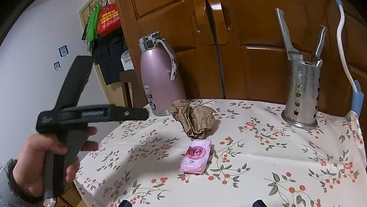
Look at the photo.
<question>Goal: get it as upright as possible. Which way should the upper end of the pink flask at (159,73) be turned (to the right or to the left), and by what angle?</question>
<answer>Turn it left by 8°.</answer>
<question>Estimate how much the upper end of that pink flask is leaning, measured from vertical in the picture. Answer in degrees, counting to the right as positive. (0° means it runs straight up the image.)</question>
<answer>-8</answer>
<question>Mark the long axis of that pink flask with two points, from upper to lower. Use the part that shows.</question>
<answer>(154,31) and (166,115)</answer>
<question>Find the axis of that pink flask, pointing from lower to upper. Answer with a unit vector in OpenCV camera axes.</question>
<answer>[-0.13, -0.97, -0.19]</answer>
